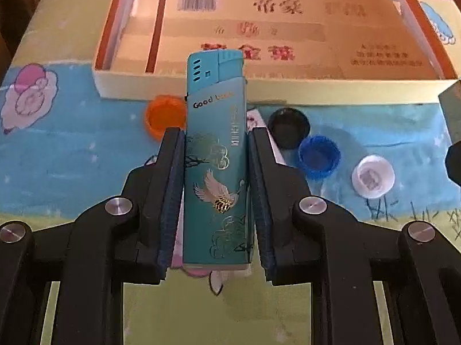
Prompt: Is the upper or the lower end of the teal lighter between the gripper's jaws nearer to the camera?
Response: The lower end.

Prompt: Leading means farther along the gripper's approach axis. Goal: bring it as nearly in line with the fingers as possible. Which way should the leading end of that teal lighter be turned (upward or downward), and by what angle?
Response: Turn it downward by 43 degrees.

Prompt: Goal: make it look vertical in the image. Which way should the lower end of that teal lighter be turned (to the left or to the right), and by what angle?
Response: Turn it to the right by 1 degree.

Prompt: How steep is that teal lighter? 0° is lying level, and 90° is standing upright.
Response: 11 degrees.

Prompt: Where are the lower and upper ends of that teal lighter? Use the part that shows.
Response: x=215, y=268 and x=217, y=49

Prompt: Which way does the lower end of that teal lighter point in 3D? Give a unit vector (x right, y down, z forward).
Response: [0.00, 0.98, -0.20]

